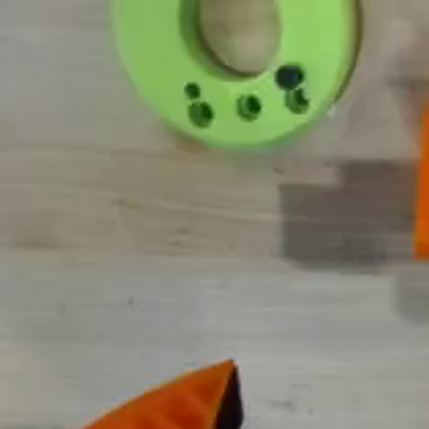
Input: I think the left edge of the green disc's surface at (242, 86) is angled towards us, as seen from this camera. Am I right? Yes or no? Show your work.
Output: Normal (right, down, forward): [-0.29, 0.27, -0.92]
Result: No
